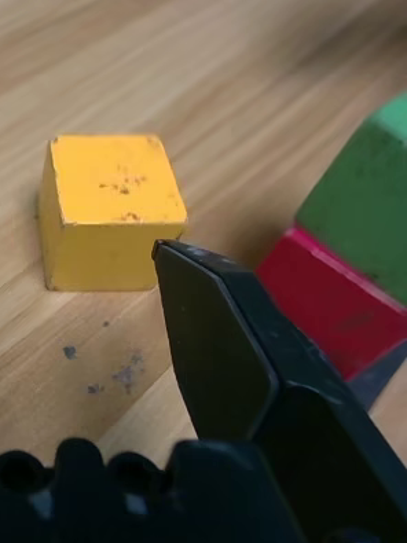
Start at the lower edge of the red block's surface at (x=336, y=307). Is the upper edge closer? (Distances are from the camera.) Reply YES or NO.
YES
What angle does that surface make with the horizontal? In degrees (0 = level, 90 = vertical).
89 deg.
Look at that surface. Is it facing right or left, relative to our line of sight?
Left.
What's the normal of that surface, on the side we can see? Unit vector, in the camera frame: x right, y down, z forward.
[-0.55, 0.52, -0.66]
